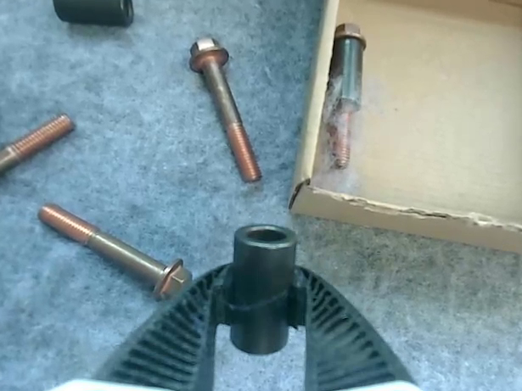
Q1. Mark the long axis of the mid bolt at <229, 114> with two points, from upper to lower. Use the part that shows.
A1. <201, 38> and <254, 182>

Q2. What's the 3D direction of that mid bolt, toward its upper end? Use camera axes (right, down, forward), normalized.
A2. [-0.34, -0.93, 0.15]

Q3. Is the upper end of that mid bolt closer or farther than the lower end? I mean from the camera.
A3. Farther.

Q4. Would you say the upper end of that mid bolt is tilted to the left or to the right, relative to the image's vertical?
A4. Left.

